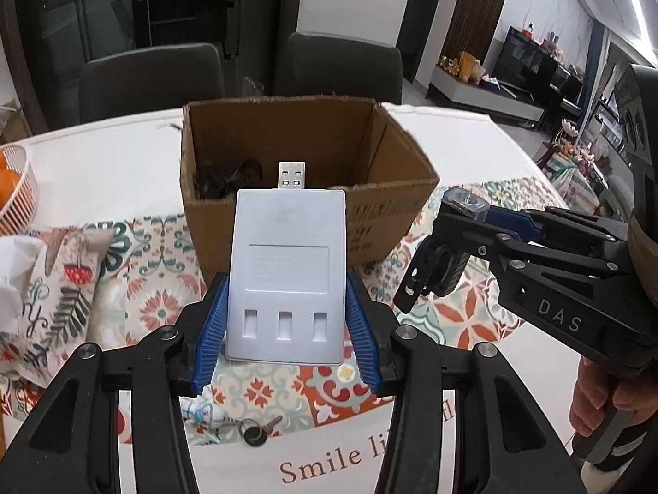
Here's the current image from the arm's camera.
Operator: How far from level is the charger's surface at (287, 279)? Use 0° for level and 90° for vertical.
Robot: 24°
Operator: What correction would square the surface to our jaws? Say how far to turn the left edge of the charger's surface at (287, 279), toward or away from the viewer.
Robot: Turn it 1° toward the viewer
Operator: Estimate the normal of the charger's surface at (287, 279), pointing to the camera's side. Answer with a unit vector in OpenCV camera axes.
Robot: [0.14, -0.17, -0.98]
